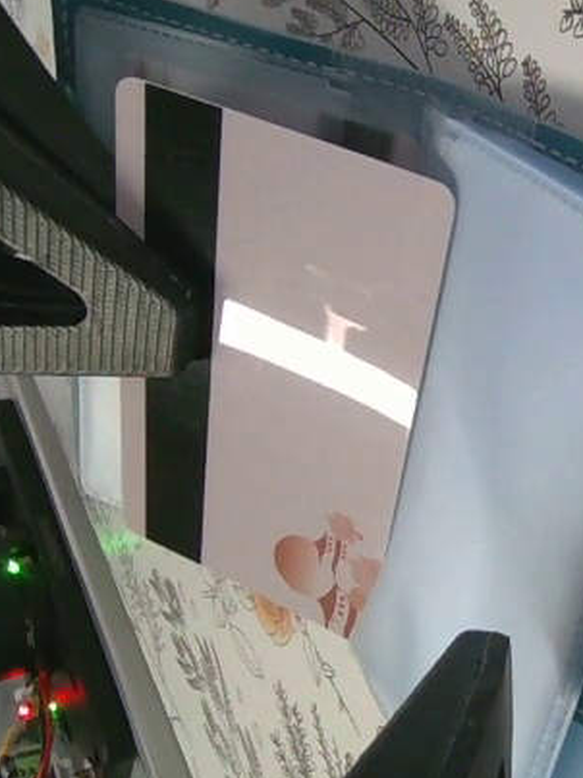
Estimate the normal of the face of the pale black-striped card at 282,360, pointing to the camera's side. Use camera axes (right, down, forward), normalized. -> (-0.66, 0.31, -0.69)
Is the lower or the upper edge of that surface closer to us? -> the upper edge
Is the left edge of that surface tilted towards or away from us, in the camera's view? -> away from us
